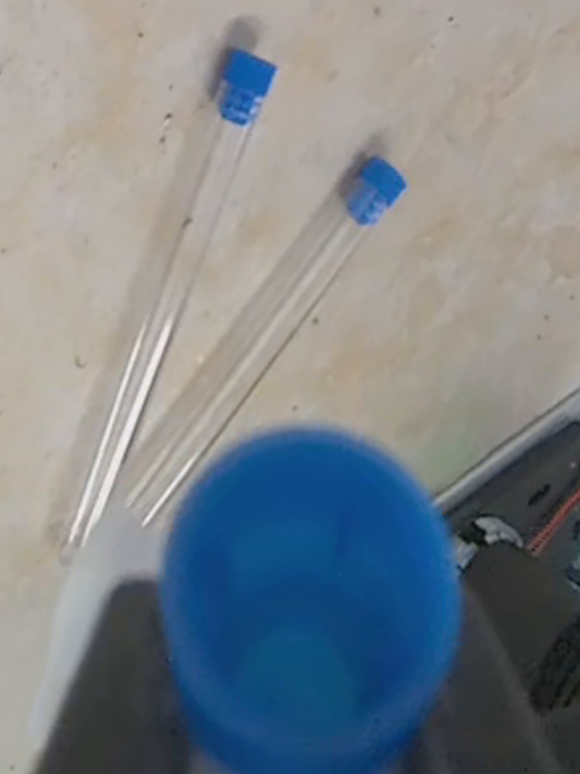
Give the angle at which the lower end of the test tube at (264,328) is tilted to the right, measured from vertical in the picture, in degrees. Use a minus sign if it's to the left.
-35

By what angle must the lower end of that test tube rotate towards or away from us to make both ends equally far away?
turn it 8° away from us

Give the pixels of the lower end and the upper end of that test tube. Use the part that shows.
(135,510) and (385,158)

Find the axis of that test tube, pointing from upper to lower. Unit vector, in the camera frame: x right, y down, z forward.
[-0.62, 0.78, -0.11]

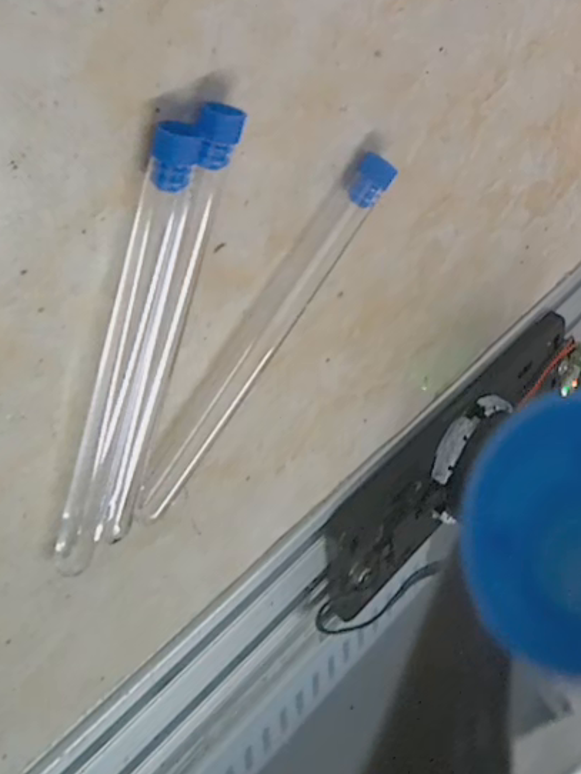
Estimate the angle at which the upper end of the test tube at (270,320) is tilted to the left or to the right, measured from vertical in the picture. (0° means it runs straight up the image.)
34° right

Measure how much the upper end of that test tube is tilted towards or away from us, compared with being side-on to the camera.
2° away

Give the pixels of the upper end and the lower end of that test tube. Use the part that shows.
(382,156) and (140,510)

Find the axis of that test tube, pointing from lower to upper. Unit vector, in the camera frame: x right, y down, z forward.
[0.57, -0.82, 0.00]

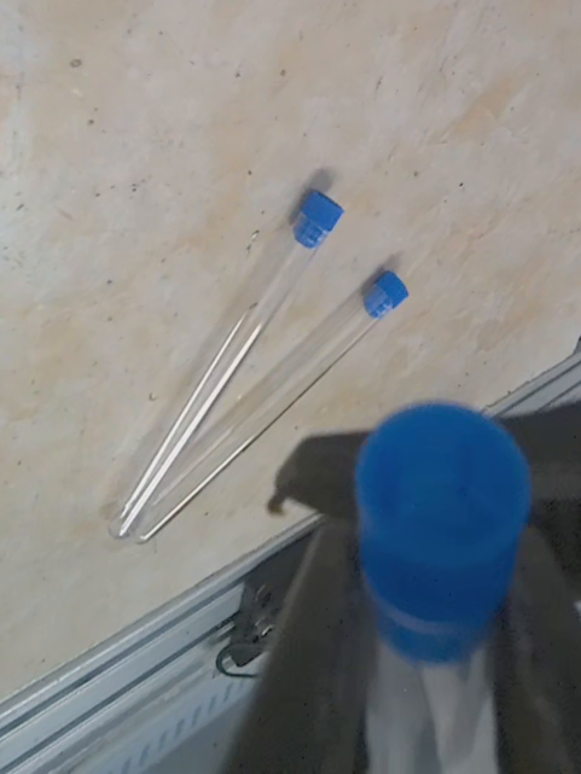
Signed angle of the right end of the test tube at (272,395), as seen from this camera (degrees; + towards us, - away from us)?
-5

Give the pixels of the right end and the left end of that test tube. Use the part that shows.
(397,275) and (130,533)

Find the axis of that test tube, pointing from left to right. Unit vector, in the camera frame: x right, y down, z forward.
[0.75, -0.65, 0.11]

